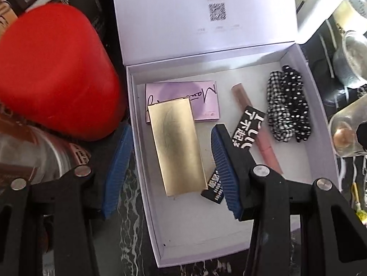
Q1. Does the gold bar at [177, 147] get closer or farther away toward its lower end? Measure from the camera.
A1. farther away

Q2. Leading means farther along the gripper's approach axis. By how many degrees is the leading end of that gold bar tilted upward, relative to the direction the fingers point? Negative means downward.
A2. 62

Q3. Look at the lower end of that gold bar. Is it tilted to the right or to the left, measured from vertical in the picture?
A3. to the right

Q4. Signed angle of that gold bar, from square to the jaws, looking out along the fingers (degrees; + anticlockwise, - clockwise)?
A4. 12

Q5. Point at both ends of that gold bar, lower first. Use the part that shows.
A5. [186, 194] and [168, 100]

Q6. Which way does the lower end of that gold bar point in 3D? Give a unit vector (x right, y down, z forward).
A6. [0.19, 0.98, 0.10]

